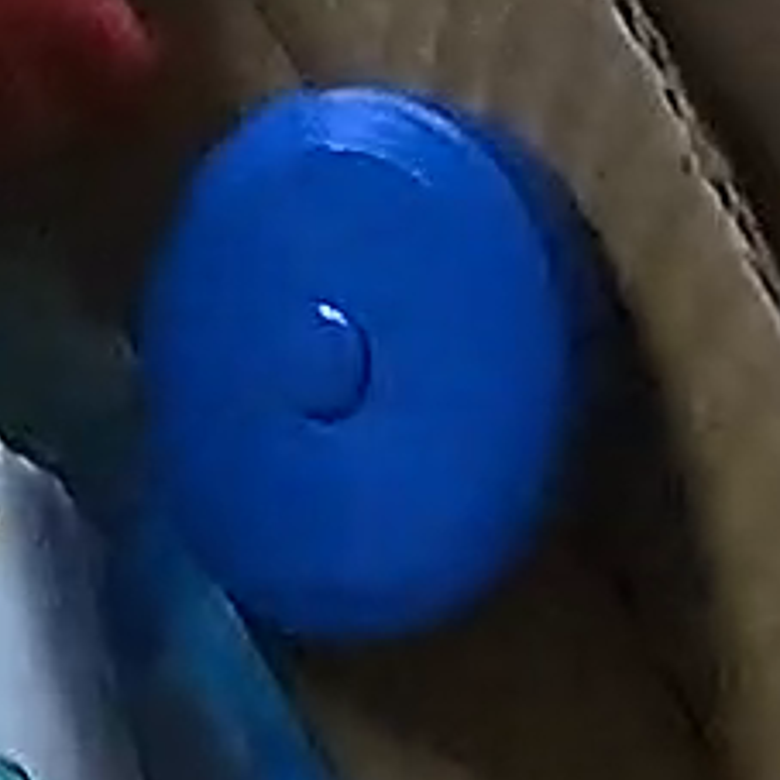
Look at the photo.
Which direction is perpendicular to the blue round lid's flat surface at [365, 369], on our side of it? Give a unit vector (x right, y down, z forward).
(-0.54, -0.01, -0.84)

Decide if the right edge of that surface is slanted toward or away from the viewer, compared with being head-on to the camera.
Toward

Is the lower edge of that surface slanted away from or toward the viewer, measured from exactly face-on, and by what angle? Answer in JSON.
{"direction": "toward", "degrees": 1}

